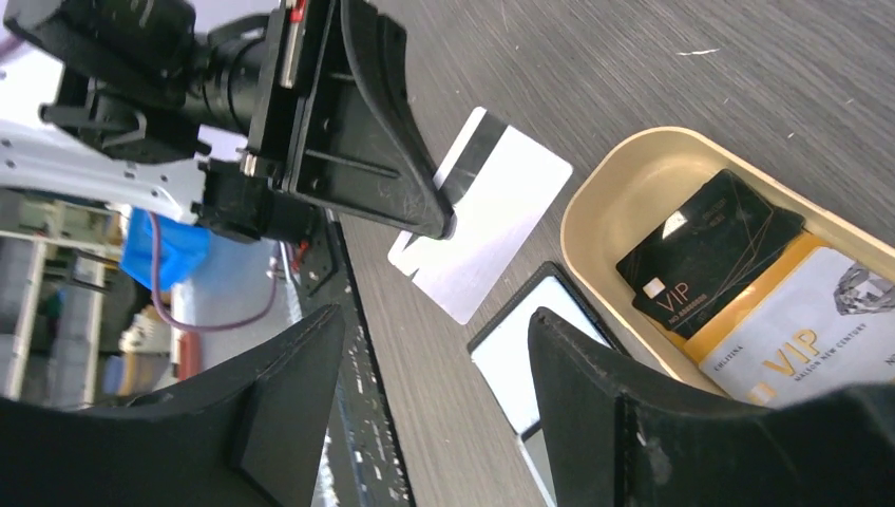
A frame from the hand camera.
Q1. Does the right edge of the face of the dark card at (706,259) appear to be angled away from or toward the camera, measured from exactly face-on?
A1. toward the camera

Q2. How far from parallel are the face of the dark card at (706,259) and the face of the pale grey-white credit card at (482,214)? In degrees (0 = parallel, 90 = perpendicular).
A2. 22°

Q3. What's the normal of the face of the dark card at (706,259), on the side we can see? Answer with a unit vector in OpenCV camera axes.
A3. [-0.70, -0.20, -0.68]

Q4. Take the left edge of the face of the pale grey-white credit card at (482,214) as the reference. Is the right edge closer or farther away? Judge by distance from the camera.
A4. closer

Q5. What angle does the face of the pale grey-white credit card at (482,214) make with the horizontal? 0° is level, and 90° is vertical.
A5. 21°

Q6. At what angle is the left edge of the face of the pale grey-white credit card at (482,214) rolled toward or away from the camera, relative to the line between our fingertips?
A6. 29° away from the camera

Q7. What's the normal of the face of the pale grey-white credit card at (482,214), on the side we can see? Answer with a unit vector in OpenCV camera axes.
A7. [-0.47, 0.00, -0.89]

